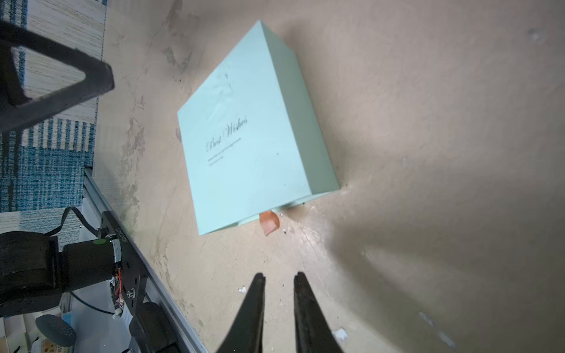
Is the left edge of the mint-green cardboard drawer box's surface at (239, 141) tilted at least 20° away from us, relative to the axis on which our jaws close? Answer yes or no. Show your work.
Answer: Normal (right, down, forward): x=-0.57, y=-0.03, z=-0.82
Line between the fingertips: x=1.00, y=0.01, z=0.01
Result: yes
